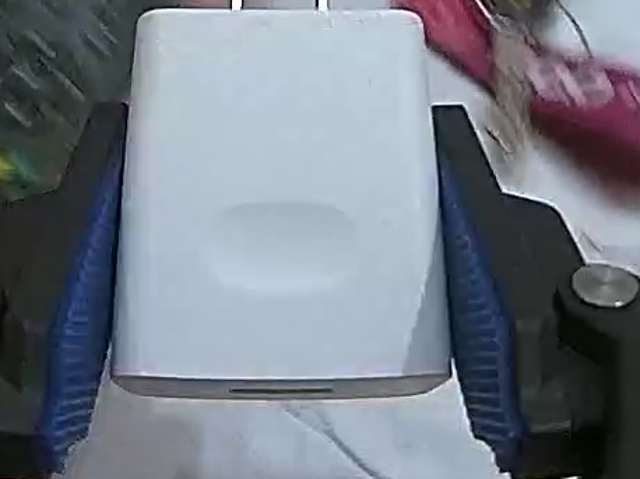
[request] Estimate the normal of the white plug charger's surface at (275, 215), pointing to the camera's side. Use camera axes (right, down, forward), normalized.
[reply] x=0.05, y=-0.26, z=-0.96
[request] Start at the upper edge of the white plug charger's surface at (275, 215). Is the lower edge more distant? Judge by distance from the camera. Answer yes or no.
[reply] no
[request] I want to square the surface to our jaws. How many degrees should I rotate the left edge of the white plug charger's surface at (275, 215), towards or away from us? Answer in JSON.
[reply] {"turn": "none", "degrees": 0}
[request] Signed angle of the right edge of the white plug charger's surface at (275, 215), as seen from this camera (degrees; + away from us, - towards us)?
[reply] 0
